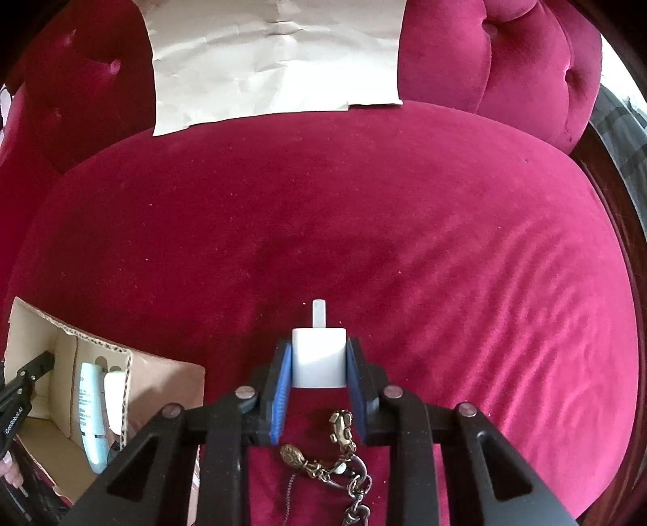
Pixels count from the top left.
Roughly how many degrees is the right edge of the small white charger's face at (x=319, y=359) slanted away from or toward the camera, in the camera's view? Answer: 0°.
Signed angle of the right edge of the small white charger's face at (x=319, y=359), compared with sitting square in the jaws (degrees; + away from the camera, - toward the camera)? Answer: 0
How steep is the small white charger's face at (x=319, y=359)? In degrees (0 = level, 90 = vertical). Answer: 8°.
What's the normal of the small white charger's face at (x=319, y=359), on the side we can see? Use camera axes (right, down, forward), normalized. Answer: x=0.02, y=-0.29, z=-0.96
